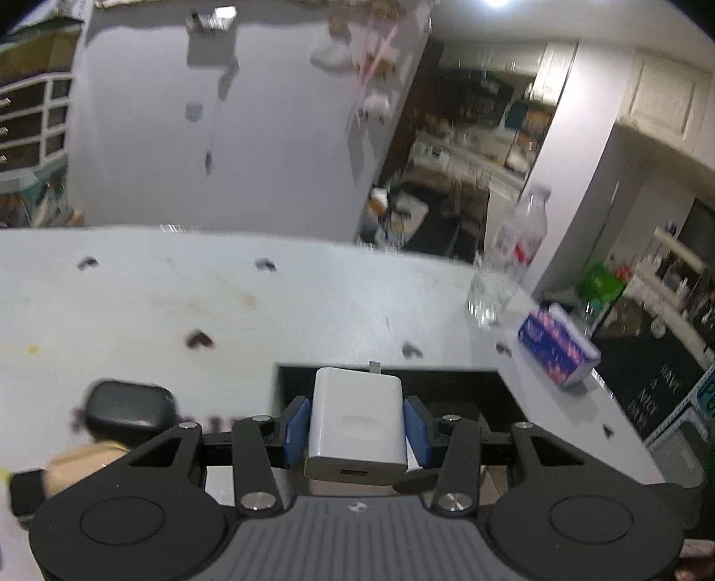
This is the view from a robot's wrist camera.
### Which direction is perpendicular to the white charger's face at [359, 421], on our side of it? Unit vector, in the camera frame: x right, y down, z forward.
x=0.16, y=-0.80, z=-0.58

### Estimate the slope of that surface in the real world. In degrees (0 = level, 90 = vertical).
8°

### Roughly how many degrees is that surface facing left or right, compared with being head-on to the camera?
11° right

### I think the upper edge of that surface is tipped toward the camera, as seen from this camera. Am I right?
no

